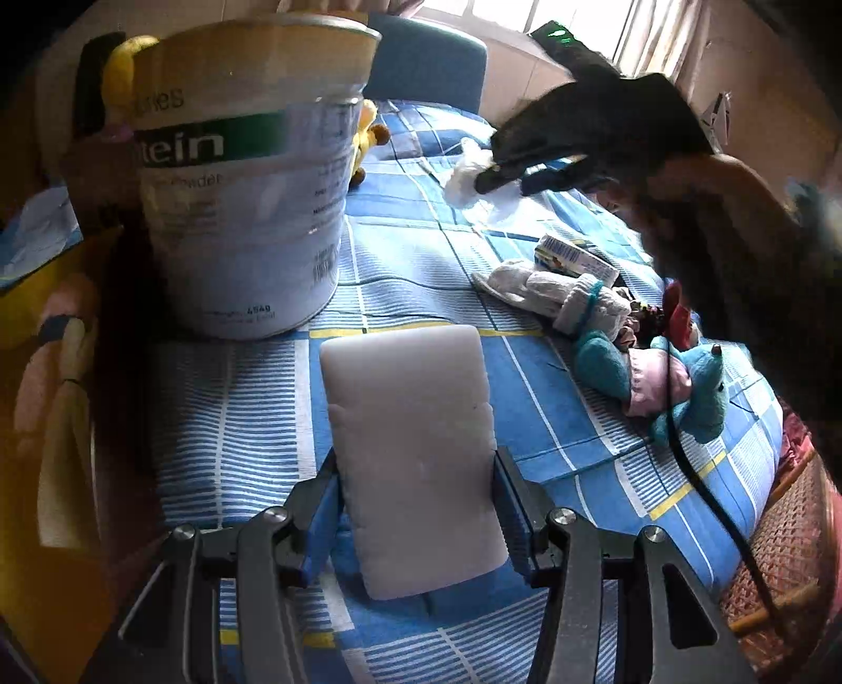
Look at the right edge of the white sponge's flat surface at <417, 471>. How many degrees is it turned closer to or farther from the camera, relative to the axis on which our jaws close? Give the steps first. Normal (right, down, forward): x=0.22, y=-0.18, z=-0.96
Line between the fingertips: x=1.00, y=0.01, z=0.02
Result: 11° farther
